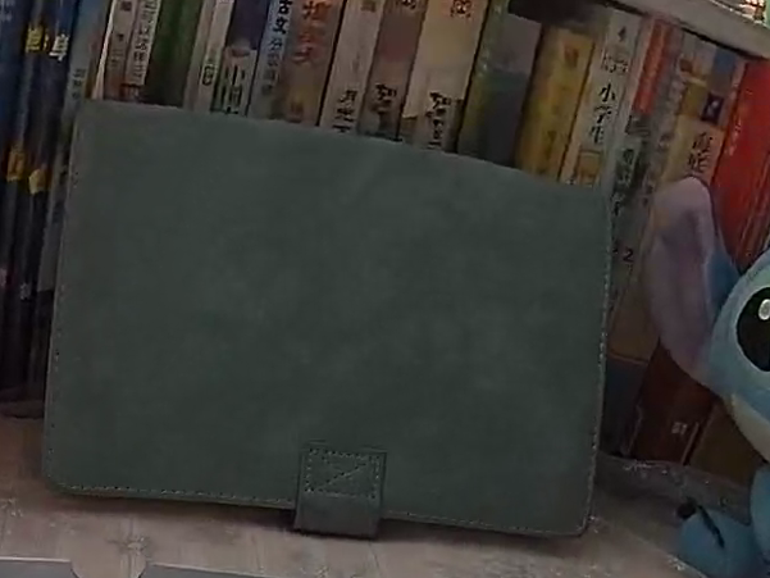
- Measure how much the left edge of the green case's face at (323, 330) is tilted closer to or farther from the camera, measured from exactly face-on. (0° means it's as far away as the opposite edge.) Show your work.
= Normal (right, down, forward): x=0.33, y=-0.17, z=-0.93
Result: Closer to the camera by 16 degrees
